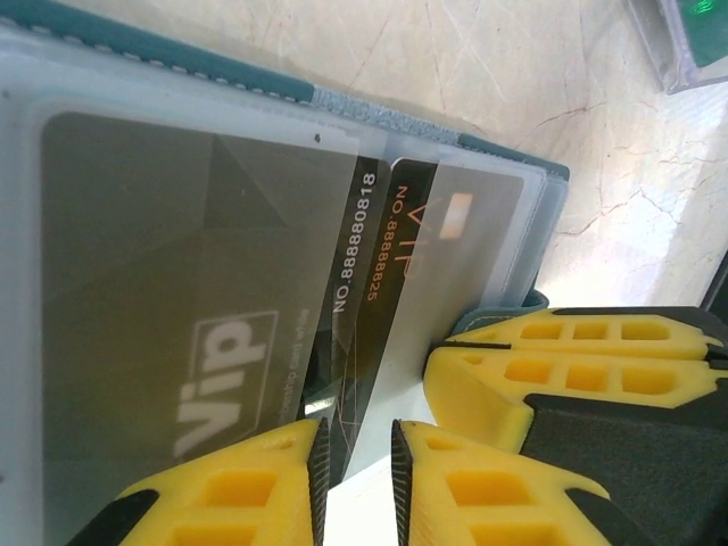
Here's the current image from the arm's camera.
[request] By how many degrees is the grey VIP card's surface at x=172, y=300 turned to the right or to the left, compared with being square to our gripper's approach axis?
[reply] to the right by 41°
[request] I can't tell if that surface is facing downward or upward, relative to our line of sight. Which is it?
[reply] downward
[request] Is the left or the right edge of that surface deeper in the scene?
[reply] the right edge
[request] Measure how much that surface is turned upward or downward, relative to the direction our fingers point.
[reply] downward by 2°
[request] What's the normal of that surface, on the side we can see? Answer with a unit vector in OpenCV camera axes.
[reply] x=0.66, y=0.35, z=-0.66
